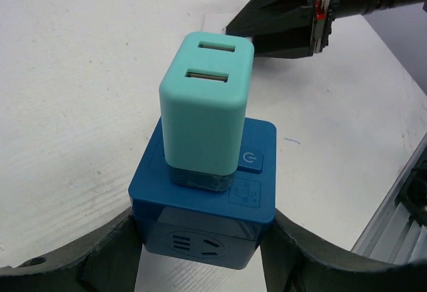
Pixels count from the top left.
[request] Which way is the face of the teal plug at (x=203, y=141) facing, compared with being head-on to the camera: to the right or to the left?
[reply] left
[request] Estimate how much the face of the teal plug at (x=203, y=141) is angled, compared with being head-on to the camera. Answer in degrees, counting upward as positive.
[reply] -43
